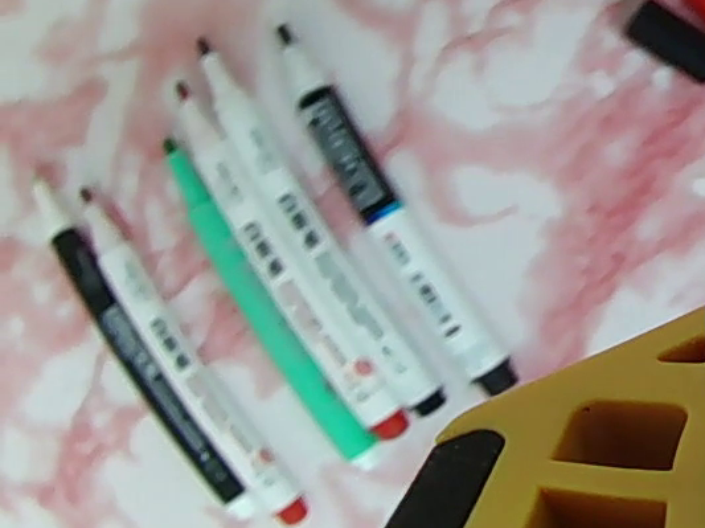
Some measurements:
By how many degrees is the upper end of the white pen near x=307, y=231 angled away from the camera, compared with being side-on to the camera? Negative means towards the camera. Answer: 8
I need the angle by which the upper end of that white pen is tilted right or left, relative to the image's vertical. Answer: 33° left.
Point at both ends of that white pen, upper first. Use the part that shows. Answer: x=200, y=39 and x=437, y=409
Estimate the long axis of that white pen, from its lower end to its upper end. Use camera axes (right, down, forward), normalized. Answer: (-0.56, -0.83, 0.08)
